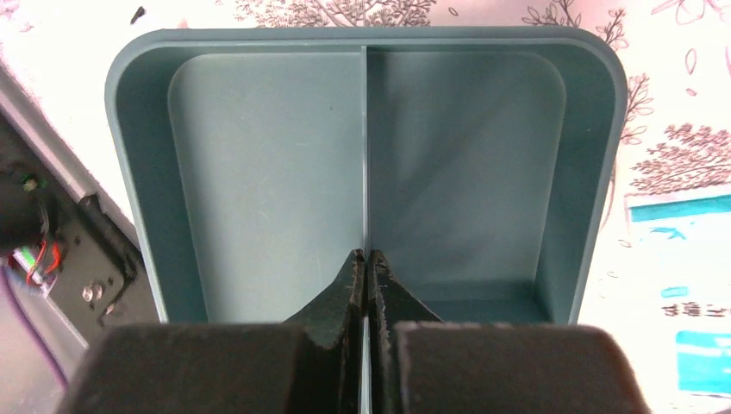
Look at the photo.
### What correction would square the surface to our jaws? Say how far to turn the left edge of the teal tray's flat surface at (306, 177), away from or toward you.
turn it away from me by 1°

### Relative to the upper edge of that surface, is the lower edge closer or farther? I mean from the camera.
farther

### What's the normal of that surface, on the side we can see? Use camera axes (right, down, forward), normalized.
(0.00, 0.35, -0.94)

